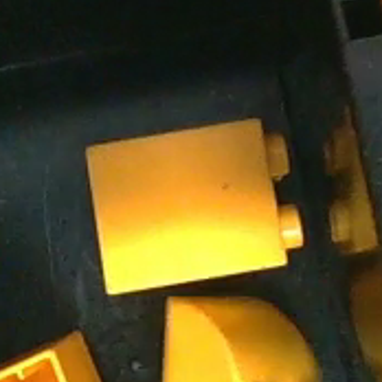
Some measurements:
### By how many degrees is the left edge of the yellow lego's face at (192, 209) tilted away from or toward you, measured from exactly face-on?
away by 1°

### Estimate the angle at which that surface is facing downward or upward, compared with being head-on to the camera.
up by 1°

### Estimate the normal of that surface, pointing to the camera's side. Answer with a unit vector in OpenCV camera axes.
[-0.02, -0.04, -1.00]

